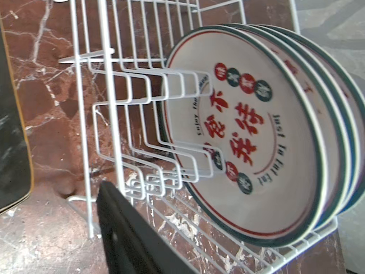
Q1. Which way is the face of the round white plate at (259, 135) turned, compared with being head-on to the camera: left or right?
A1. left

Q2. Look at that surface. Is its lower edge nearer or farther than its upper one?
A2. farther

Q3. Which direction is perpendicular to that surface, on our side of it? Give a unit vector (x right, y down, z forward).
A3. [-0.86, 0.12, -0.49]

